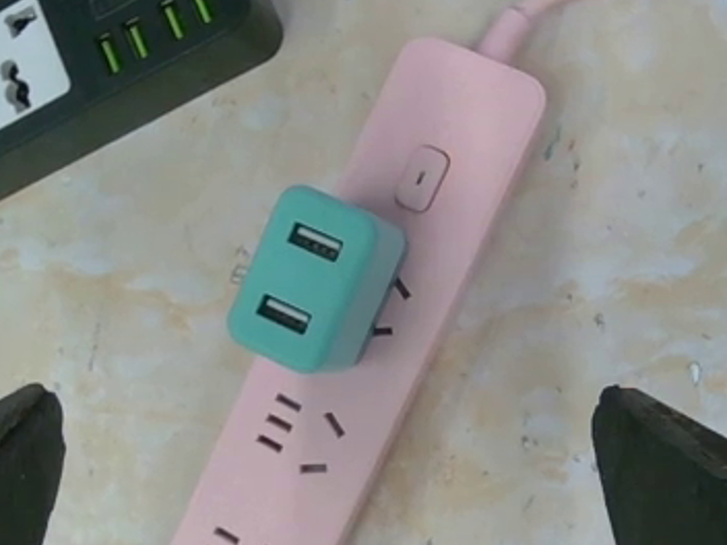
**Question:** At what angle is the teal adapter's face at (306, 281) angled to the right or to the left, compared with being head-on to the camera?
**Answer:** 15° left

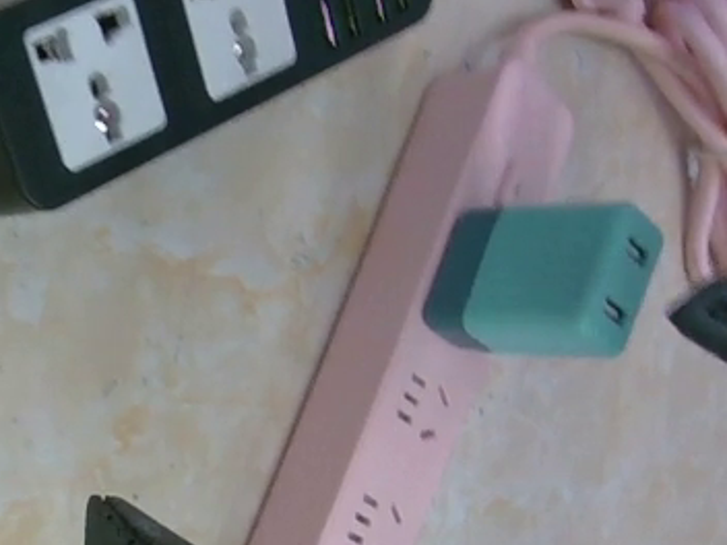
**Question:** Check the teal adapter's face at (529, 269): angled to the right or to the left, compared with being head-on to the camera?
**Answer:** Left

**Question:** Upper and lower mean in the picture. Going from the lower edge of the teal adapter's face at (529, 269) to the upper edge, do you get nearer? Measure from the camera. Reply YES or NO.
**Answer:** NO

